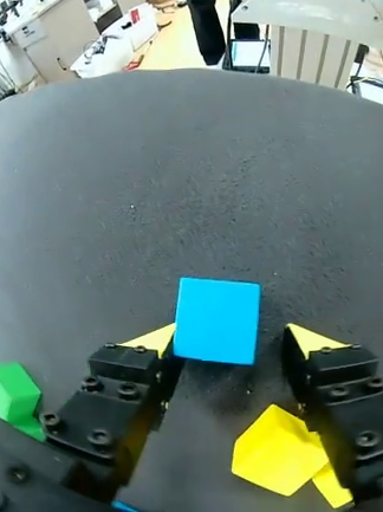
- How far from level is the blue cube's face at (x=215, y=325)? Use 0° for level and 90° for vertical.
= 1°
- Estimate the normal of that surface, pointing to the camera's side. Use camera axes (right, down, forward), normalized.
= x=-0.21, y=-0.20, z=-0.96
